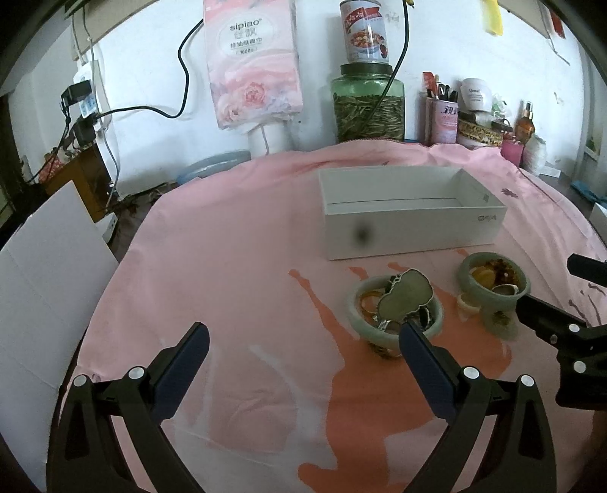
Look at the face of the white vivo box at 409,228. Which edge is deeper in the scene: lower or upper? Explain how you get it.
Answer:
Normal (right, down, forward): [0.01, 0.64, -0.77]
Result: Lower
